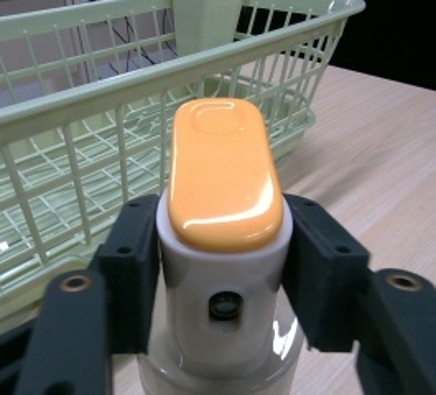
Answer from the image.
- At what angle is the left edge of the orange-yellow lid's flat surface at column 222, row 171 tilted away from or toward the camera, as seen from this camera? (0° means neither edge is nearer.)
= 4 degrees toward
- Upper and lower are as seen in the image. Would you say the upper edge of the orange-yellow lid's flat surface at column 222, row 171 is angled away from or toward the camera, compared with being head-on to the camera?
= away
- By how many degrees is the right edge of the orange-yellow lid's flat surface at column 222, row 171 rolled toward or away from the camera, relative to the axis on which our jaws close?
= 1 degree toward
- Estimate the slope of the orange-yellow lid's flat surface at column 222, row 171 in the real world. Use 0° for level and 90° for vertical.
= 11 degrees
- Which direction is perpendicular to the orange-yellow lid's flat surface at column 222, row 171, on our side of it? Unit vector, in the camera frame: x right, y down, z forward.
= (0.04, -0.67, -0.74)
